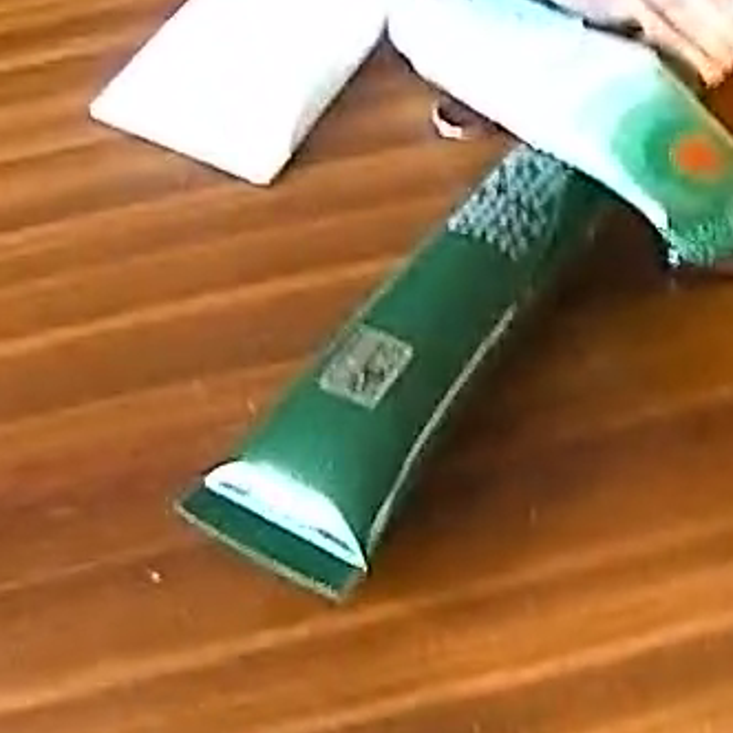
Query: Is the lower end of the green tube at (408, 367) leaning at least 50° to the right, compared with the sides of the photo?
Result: no
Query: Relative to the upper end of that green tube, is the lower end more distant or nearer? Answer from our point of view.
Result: nearer
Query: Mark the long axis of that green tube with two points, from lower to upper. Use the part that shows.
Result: (251, 572) and (574, 167)
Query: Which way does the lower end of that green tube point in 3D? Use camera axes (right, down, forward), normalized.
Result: x=-0.58, y=0.70, z=-0.41
